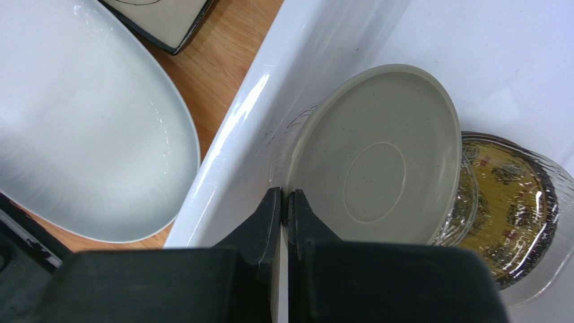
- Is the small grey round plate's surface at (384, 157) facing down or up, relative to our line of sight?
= down
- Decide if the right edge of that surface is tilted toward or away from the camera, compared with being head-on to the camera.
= away
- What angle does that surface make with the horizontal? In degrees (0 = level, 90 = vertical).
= 24 deg
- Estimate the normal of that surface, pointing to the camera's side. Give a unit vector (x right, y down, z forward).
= x=0.36, y=0.26, z=-0.89
